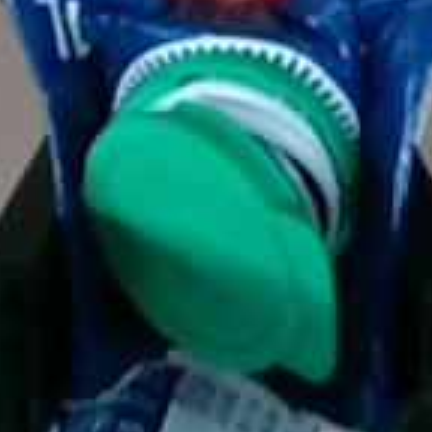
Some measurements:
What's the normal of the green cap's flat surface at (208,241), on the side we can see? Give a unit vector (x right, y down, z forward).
x=-0.50, y=0.44, z=-0.75
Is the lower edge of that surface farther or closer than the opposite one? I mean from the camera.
farther
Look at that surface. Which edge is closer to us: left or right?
right
